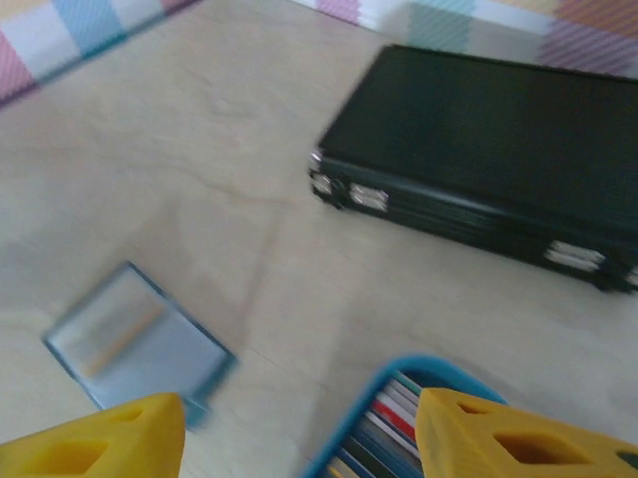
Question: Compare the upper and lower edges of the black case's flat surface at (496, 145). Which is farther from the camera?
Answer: the upper edge

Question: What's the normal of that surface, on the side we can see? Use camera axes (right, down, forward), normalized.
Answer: x=-0.07, y=-0.60, z=-0.80

